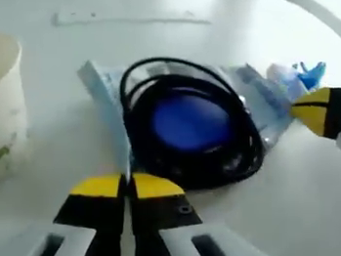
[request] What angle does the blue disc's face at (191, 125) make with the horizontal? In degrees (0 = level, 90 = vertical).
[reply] 6 degrees.
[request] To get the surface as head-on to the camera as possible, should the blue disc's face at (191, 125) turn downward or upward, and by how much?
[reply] Turn it 37 degrees down.
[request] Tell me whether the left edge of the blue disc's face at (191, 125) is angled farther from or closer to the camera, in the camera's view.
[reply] Closer.
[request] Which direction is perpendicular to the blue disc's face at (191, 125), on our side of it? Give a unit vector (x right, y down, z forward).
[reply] x=0.18, y=-0.58, z=-0.80
